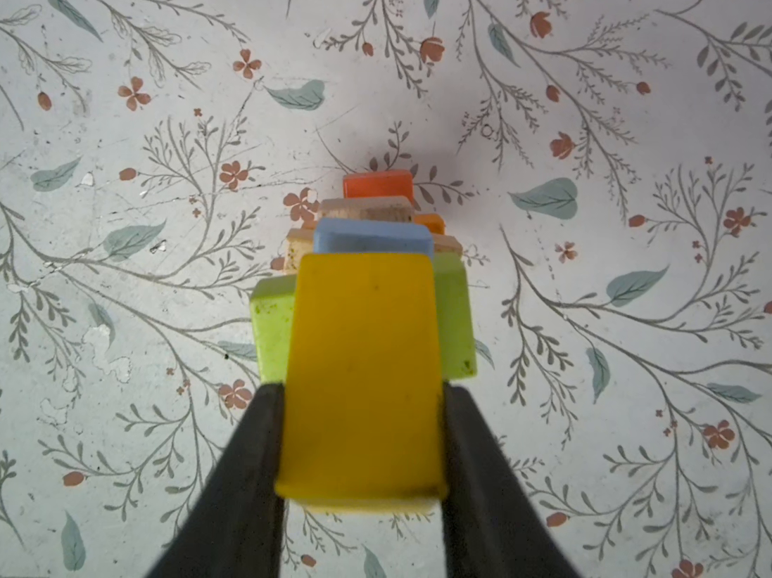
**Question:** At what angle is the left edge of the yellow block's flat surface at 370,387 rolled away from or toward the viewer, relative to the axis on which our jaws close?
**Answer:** away from the viewer by 2°

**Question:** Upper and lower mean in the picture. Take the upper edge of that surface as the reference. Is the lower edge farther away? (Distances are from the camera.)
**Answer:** no

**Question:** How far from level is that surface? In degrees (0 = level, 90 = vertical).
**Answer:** 47°

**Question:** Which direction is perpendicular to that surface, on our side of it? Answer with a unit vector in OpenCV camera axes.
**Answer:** [0.01, -0.44, -0.90]

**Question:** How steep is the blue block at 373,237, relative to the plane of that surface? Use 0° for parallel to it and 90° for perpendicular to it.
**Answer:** 5°

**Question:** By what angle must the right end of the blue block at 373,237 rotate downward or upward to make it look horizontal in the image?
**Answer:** turn it upward by 2°

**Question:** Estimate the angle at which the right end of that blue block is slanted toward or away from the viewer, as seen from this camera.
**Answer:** toward the viewer by 8°

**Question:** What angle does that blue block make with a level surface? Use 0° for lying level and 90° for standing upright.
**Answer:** 10°

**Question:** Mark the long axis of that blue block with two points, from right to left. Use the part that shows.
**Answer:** 433,239 and 313,235

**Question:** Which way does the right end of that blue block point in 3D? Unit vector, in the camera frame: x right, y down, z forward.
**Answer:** [0.99, 0.04, -0.10]

